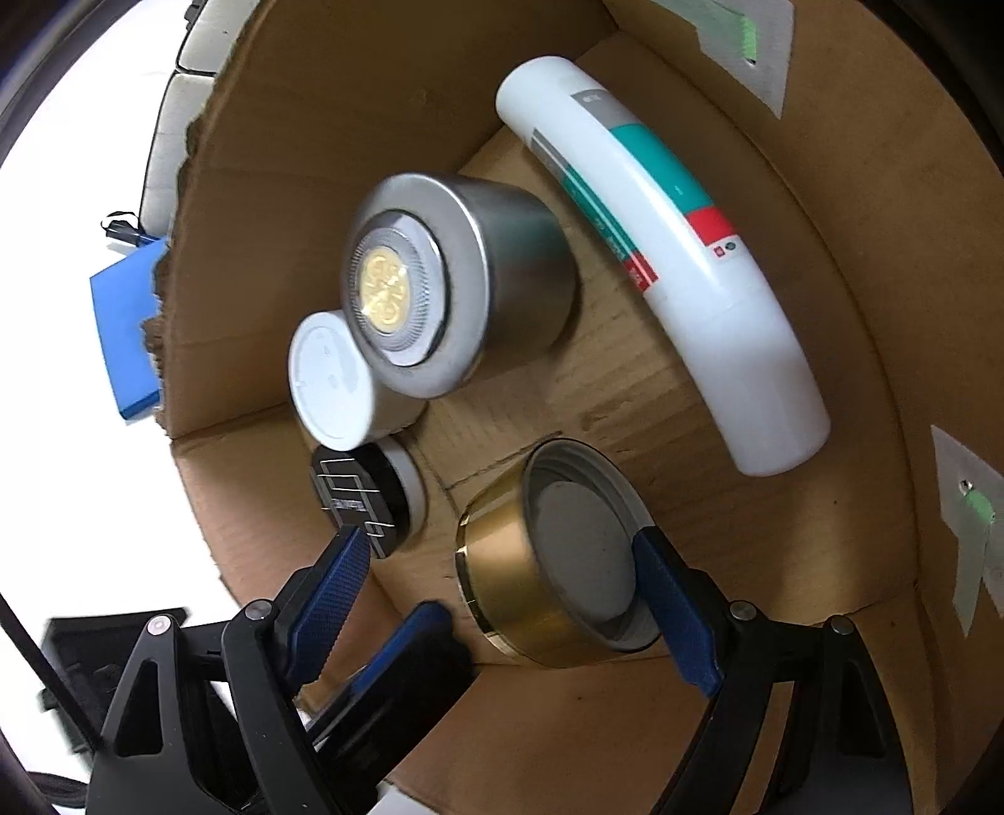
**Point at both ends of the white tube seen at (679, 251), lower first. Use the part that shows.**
(790, 470) and (513, 70)

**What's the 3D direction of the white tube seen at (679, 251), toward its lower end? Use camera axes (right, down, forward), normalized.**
(0.52, 0.85, -0.03)

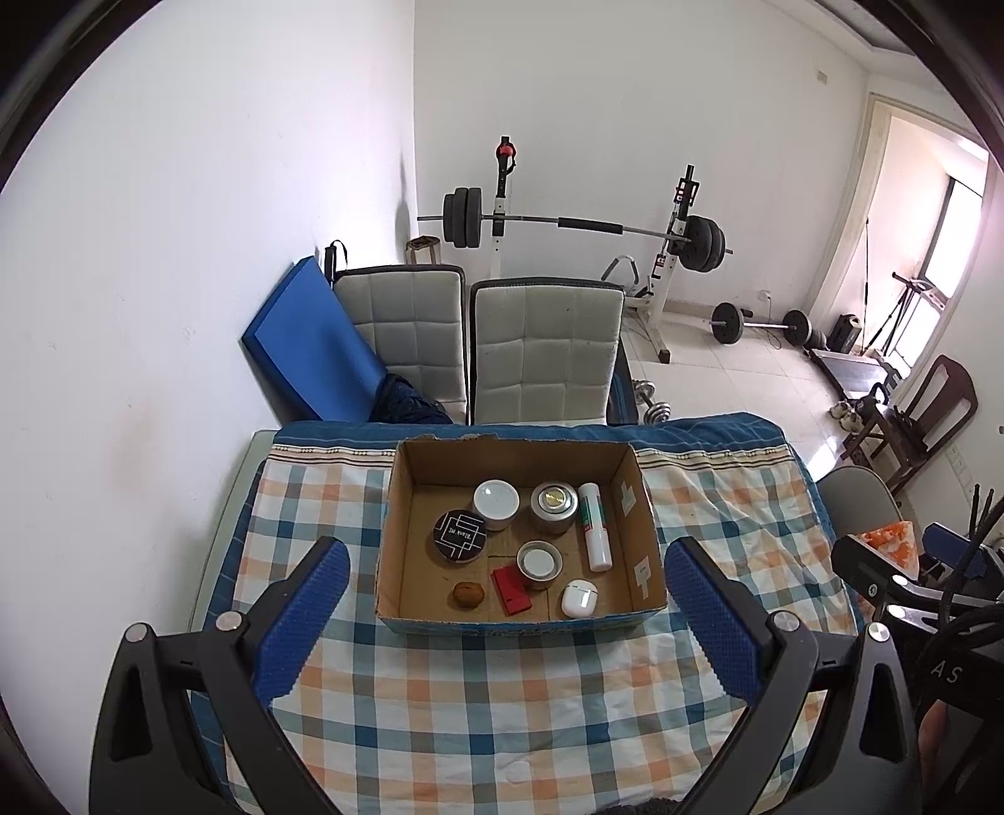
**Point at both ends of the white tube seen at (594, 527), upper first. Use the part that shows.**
(585, 483) and (602, 572)

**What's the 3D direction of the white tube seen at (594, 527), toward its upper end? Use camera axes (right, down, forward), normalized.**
(-0.05, -0.74, 0.67)

